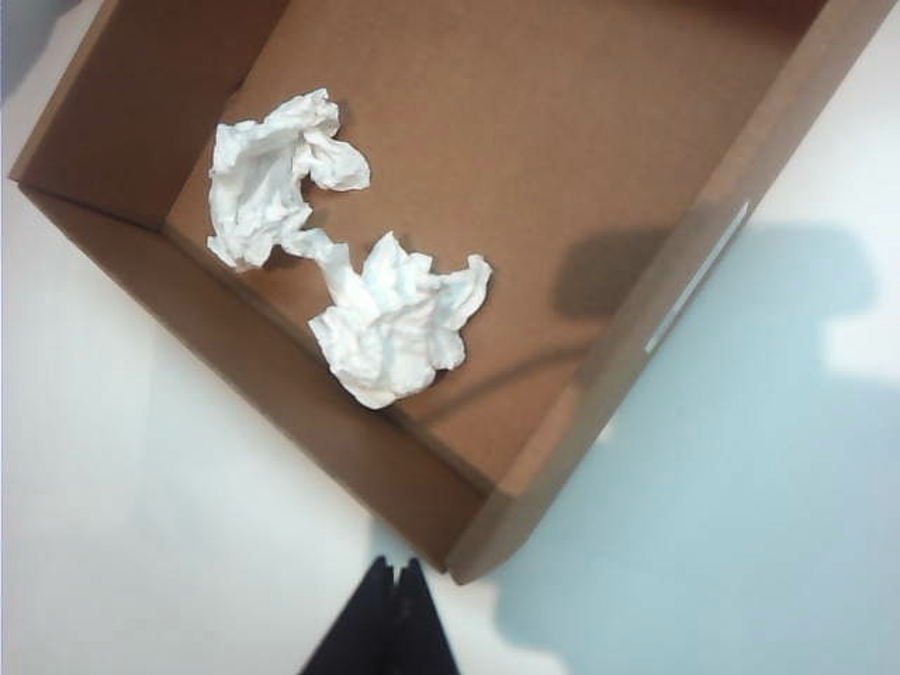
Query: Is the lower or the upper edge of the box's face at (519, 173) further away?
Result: Upper.
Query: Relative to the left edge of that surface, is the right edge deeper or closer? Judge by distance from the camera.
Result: Closer.
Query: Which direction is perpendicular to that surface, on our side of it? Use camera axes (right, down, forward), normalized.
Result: (-0.38, -0.12, -0.92)
